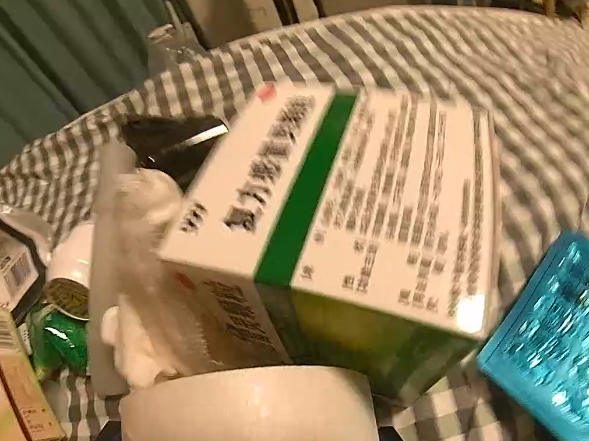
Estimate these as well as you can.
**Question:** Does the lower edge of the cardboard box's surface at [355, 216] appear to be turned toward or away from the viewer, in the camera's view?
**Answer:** toward

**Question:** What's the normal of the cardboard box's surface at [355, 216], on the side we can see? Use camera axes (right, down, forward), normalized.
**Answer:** x=-0.17, y=-0.58, z=-0.79

